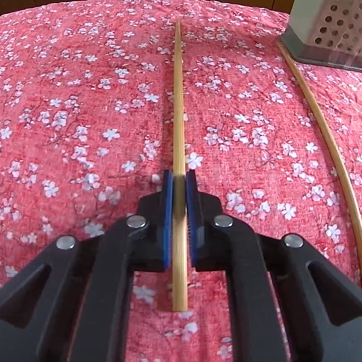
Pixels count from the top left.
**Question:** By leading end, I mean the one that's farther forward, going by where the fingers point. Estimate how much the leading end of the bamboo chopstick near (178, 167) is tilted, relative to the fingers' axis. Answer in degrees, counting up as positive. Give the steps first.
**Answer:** Ends: upper (177, 19); lower (180, 312)
Axis, lower to upper (right, down, forward): [-0.01, -0.91, 0.42]
Fingers: [-0.02, -0.50, 0.87]
Result: 35

